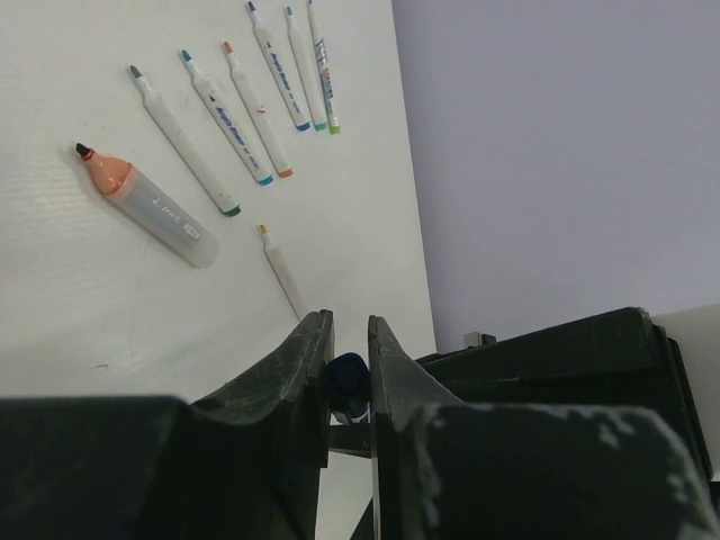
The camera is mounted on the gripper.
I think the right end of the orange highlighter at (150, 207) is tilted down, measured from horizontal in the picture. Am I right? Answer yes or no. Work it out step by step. Ends: right (215, 259); left (74, 147)
Result: Yes.
